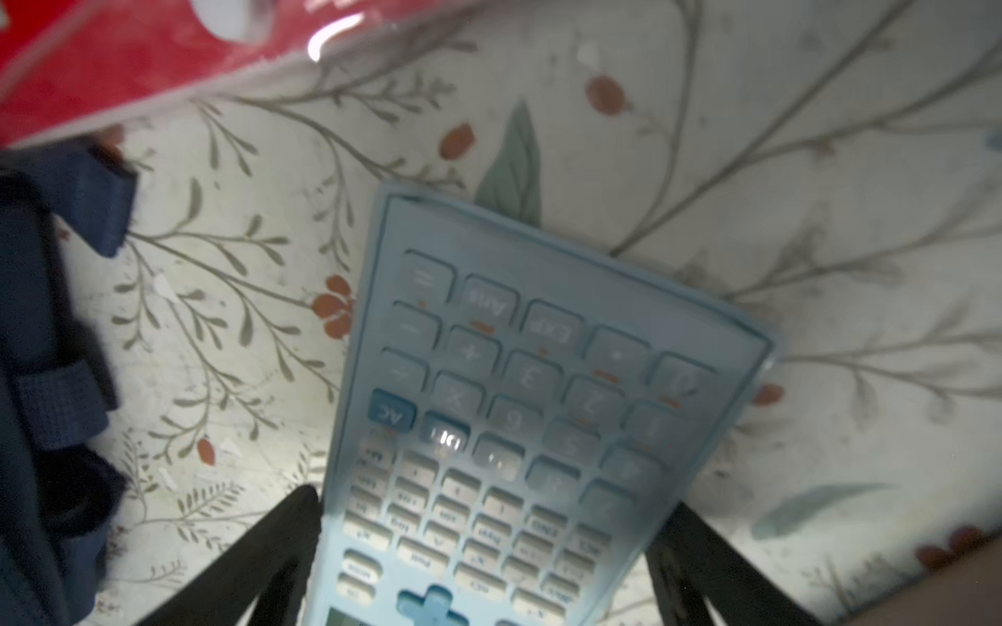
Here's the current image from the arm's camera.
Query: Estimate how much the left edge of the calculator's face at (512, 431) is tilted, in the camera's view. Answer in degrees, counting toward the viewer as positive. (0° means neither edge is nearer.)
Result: -5
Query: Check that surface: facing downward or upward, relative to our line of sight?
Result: Down.
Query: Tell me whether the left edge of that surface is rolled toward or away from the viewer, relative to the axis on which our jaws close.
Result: Away.
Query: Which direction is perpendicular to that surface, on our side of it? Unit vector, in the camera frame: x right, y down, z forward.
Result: [-0.10, 0.31, -0.95]
